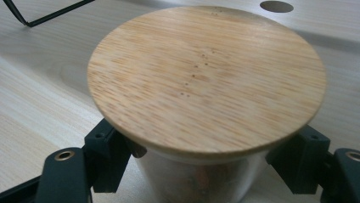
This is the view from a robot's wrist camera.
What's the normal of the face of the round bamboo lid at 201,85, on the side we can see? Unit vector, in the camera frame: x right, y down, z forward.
[-0.02, -0.64, -0.77]
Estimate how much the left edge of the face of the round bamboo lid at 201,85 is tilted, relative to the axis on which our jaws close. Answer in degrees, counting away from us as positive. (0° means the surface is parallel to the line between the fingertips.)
2
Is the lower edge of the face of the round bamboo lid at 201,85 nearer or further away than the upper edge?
nearer
